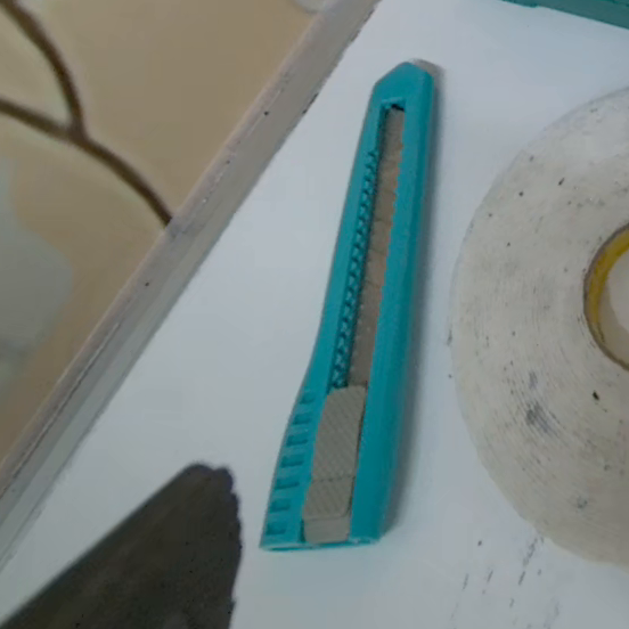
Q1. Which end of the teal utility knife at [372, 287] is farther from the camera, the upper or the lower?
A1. The upper end.

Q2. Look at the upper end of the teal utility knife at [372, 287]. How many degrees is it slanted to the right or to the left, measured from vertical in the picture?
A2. To the right by 10 degrees.

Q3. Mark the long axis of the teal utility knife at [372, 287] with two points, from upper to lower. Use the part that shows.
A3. [411, 61] and [325, 552]

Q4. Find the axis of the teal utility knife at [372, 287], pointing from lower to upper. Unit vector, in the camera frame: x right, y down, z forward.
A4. (0.16, -0.93, 0.32)

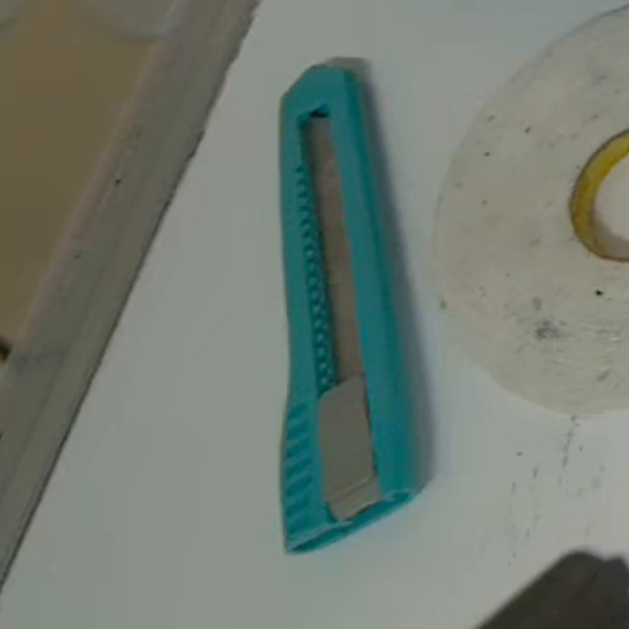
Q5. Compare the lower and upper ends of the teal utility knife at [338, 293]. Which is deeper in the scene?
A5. The upper end.

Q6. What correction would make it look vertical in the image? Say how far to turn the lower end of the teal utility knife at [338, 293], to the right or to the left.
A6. Turn it to the left by 5 degrees.

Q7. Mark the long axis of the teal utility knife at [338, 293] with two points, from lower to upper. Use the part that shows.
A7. [360, 534] and [318, 64]

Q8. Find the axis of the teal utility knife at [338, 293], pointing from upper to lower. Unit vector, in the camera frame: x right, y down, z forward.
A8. (0.13, 0.88, -0.45)

